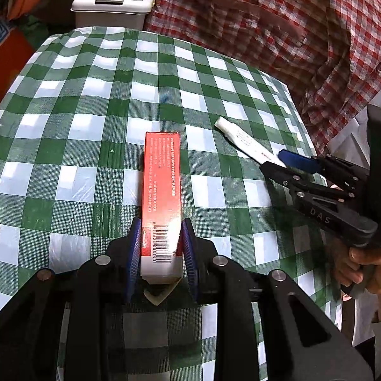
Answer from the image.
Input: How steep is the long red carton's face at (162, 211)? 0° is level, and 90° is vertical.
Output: 8 degrees.
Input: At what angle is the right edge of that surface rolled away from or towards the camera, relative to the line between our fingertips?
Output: 5 degrees away.
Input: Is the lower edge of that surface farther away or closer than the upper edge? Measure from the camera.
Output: Closer.
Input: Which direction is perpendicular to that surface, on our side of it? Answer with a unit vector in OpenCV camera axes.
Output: (0.22, -0.37, -0.90)
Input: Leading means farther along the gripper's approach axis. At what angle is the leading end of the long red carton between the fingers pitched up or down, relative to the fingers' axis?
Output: 48 degrees up.
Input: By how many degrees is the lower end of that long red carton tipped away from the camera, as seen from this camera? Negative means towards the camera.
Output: -19
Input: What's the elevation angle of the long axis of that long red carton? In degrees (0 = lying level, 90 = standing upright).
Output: 0 degrees.
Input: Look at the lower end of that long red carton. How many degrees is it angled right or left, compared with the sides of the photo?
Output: 2 degrees left.
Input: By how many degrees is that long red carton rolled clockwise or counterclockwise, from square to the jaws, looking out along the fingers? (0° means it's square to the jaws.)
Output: 2 degrees clockwise.
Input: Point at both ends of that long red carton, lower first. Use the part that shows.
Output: (159, 284) and (164, 132)
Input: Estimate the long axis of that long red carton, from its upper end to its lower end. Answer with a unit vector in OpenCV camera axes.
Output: (0.03, 0.93, -0.37)
